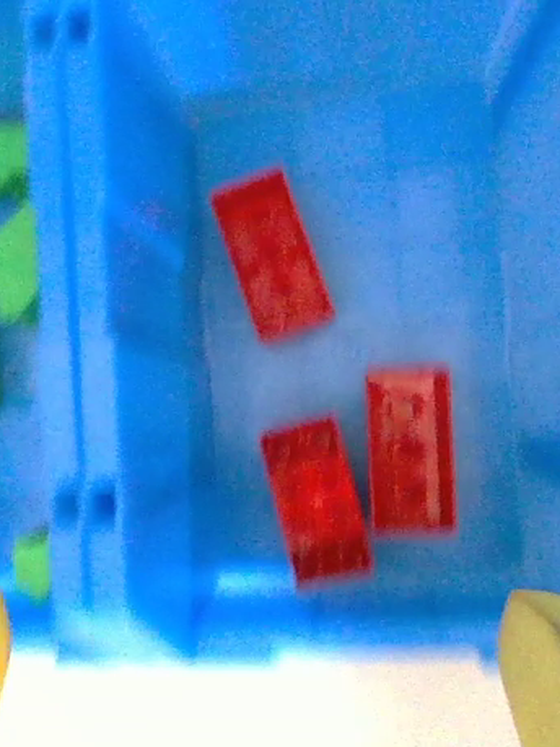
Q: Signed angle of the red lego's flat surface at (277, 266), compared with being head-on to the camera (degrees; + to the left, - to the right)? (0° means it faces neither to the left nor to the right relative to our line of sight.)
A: 6
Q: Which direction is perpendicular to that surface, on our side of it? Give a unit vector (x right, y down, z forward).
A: [-0.11, 0.09, -0.99]
